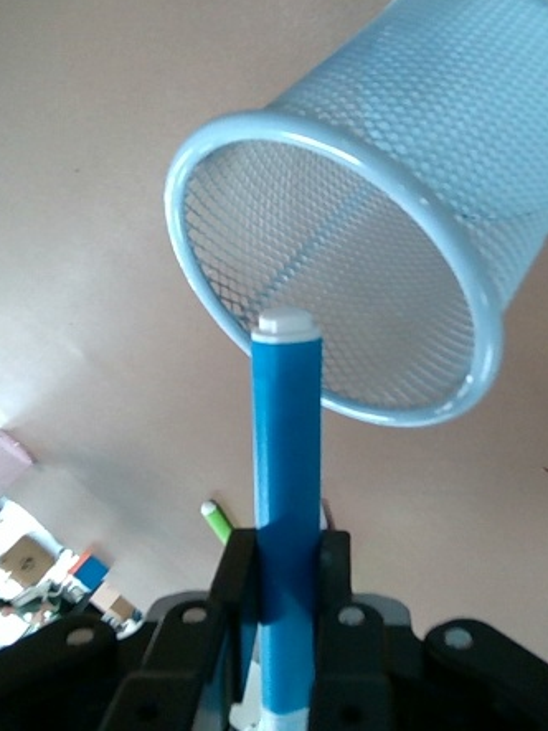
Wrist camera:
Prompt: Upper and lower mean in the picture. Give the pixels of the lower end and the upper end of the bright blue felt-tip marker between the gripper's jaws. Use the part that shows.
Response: x=288, y=730 and x=289, y=309

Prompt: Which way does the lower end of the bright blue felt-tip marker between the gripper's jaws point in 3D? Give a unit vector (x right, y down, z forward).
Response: x=0.00, y=0.97, z=0.26

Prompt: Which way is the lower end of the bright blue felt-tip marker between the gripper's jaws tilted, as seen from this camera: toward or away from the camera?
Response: Away

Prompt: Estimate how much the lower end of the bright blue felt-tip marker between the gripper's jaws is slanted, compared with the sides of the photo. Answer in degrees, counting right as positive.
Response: 0

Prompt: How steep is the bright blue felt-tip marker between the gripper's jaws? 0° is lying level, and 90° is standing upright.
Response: 32°

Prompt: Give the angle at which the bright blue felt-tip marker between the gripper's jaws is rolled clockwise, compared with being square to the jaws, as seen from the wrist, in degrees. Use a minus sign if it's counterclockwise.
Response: 2

